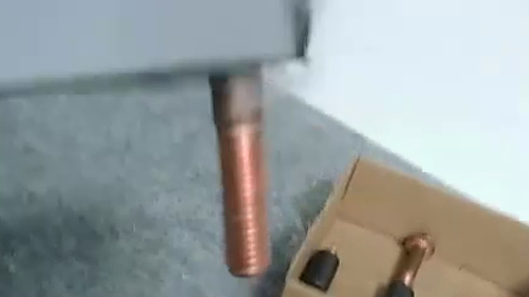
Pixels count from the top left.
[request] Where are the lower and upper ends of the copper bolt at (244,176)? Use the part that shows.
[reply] (249,276) and (238,71)
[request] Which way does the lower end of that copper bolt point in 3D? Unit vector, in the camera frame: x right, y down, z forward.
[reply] x=0.05, y=0.99, z=0.10
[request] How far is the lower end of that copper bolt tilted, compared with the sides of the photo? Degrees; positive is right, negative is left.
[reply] 3
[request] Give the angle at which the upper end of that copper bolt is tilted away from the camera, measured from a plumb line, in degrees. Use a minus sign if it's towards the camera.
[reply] 24
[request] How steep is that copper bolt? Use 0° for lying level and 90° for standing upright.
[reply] 61 deg
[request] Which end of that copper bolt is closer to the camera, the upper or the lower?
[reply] upper
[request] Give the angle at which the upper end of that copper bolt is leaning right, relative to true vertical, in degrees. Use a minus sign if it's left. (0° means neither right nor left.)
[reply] -20
